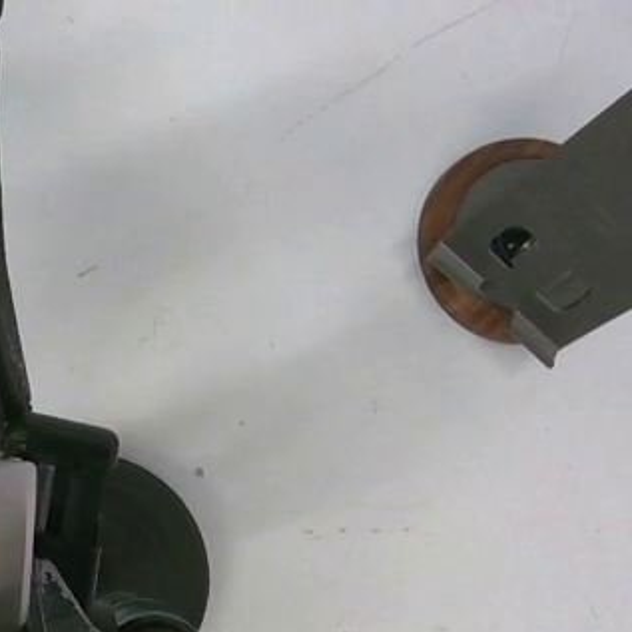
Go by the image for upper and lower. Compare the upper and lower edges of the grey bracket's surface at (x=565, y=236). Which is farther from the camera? lower
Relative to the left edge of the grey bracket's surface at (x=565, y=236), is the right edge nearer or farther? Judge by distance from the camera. nearer
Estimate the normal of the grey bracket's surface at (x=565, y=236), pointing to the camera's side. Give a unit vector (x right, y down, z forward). [-0.34, 0.49, -0.80]
